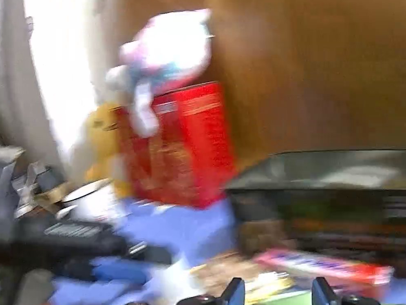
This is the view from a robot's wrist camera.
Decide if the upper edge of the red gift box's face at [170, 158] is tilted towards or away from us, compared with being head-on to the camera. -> towards us
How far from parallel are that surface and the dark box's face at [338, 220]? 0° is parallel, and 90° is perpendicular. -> 1 degree
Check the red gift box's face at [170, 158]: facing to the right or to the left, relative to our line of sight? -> to the left
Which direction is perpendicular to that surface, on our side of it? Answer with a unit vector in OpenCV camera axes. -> [-0.64, 0.31, -0.70]
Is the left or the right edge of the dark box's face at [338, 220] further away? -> the left edge
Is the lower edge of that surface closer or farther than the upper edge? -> farther
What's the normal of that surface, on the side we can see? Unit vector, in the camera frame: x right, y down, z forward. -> [-0.64, 0.29, -0.71]
